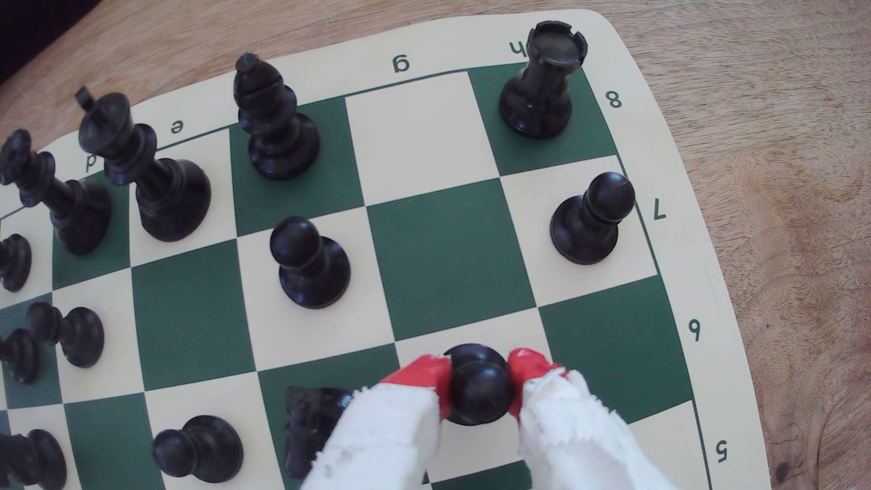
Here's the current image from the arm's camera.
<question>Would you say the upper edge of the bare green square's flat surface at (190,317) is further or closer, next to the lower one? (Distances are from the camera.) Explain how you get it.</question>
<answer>Normal (right, down, forward): x=0.02, y=-0.30, z=-0.95
Result: Further</answer>
